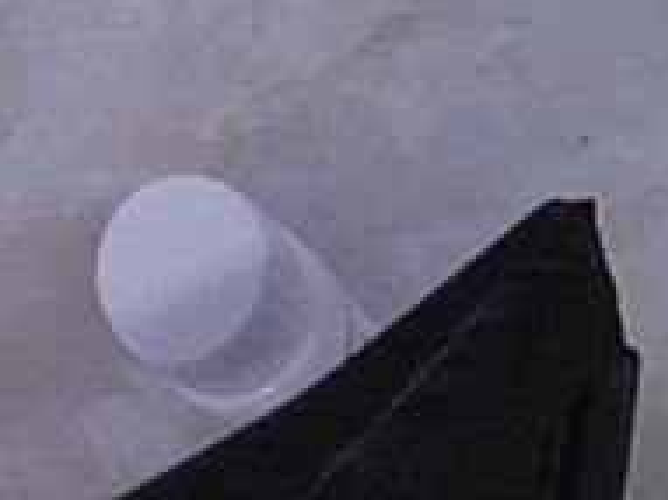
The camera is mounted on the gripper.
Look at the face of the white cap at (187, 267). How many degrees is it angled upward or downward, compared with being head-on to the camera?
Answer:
20 degrees upward
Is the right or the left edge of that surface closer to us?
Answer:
The right edge
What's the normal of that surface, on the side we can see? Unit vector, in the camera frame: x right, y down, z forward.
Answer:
x=-0.33, y=-0.31, z=-0.89
